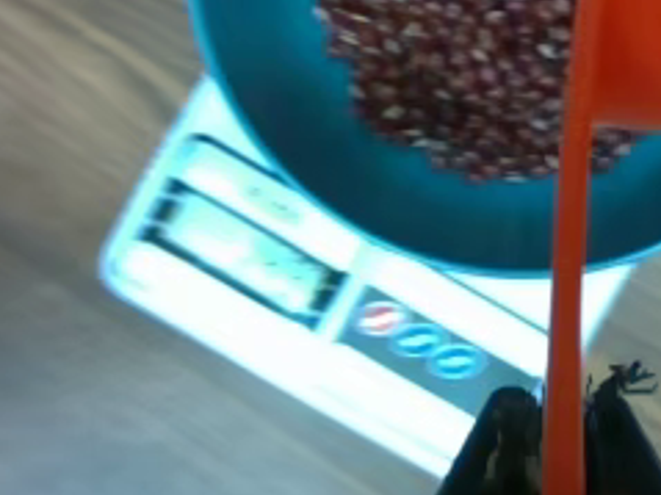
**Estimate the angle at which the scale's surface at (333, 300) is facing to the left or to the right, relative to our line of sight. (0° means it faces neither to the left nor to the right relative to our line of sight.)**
To the left by 15°

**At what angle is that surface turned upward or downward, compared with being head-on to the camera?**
Downward by 16°

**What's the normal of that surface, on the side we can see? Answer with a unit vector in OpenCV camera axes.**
(-0.25, 0.21, -0.94)

